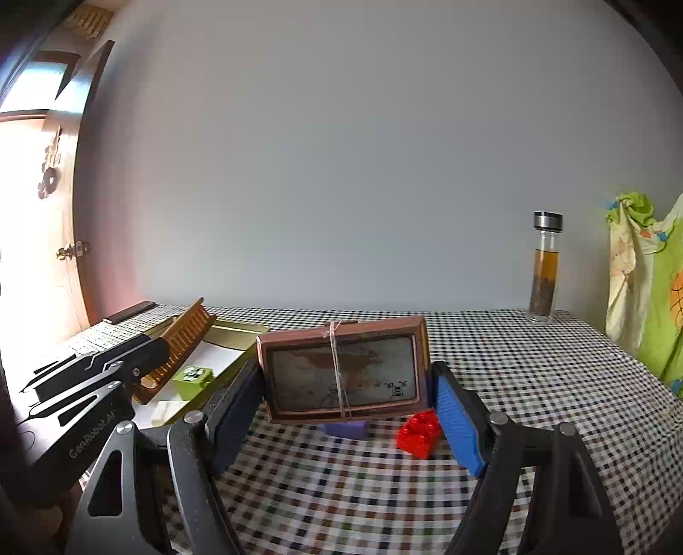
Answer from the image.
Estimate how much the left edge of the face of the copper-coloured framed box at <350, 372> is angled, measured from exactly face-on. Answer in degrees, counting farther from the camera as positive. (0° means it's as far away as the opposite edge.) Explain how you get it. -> Normal (right, down, forward): [-0.09, -0.14, -0.99]
Result: 3
